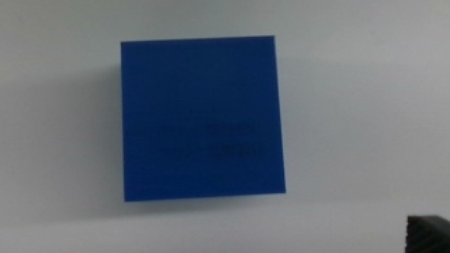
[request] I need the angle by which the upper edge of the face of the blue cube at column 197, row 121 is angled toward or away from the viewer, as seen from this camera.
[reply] Away by 4 degrees
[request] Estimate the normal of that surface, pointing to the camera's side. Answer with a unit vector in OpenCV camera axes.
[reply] [0.03, -0.06, -1.00]
